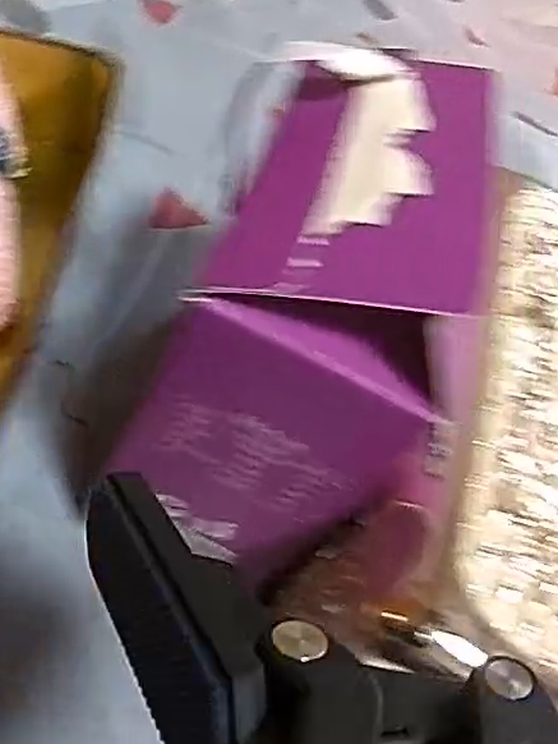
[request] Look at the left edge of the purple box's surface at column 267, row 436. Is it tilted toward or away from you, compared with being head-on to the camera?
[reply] Away
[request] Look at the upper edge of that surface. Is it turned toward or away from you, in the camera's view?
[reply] Toward
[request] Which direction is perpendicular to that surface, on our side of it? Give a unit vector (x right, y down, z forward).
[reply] (-0.24, 0.72, -0.65)
